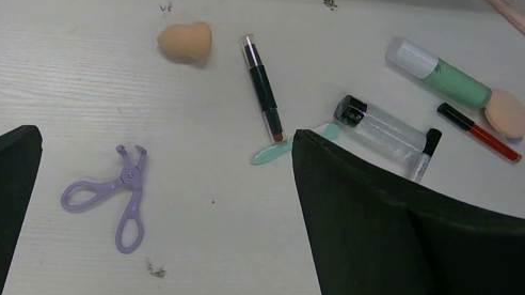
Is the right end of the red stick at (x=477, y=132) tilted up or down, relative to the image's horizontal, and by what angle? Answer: 35 degrees down
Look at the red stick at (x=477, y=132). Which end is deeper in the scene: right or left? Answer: The right end
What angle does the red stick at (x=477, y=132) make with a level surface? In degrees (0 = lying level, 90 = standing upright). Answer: 1 degree
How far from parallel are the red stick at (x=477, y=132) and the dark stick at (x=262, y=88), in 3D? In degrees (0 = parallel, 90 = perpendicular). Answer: 40 degrees
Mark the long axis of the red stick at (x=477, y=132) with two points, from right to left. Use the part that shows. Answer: (x=518, y=161) and (x=439, y=105)
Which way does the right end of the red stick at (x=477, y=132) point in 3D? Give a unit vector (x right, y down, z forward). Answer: [0.80, 0.57, 0.19]
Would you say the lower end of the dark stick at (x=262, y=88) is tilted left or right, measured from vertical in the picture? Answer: Right
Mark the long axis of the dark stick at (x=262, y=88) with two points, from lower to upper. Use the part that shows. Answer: (x=279, y=142) and (x=245, y=35)
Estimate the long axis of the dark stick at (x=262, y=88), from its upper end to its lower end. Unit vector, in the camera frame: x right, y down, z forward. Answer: [0.28, 0.96, -0.05]
